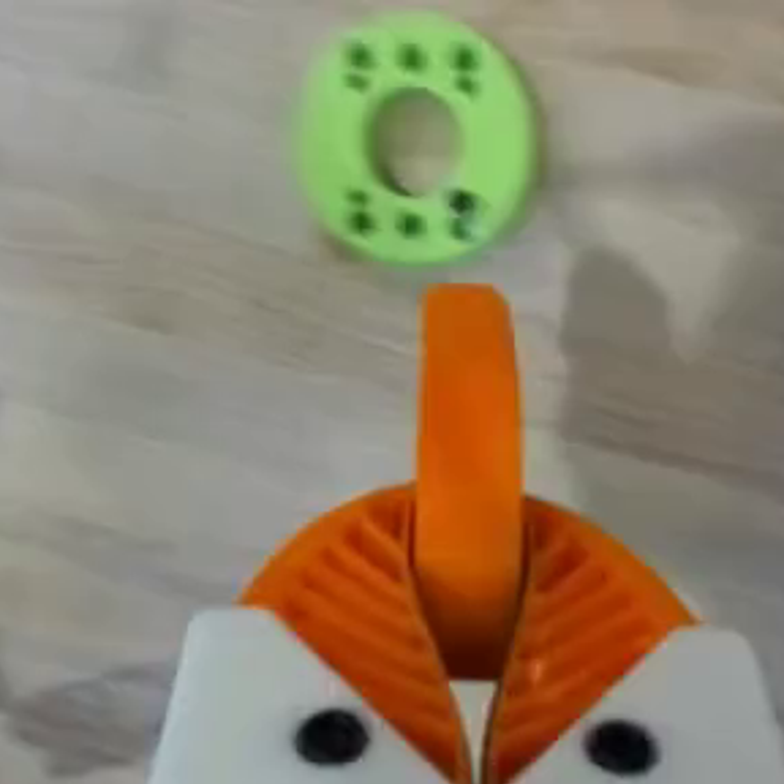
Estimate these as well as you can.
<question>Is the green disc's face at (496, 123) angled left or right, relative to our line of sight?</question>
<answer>Left.</answer>
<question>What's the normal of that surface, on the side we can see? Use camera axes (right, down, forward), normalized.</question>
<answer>x=-0.25, y=0.16, z=-0.95</answer>
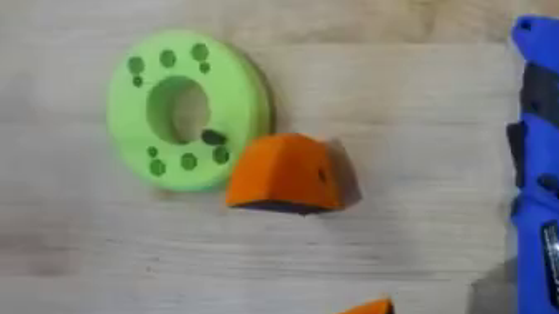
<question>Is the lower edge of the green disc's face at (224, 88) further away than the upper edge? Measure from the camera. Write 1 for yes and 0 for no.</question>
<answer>0</answer>
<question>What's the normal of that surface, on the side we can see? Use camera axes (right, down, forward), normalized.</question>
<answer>x=-0.46, y=-0.10, z=-0.88</answer>
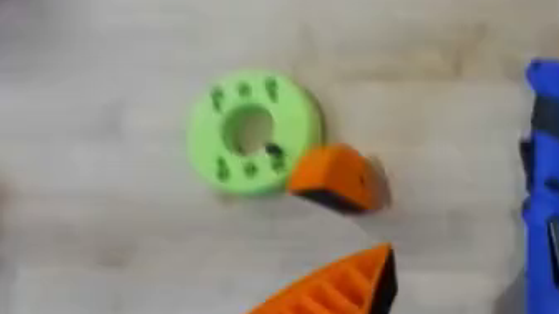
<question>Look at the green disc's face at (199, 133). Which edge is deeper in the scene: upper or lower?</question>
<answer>The upper edge.</answer>
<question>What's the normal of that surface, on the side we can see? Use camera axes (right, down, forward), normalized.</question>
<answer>x=-0.46, y=-0.26, z=-0.85</answer>
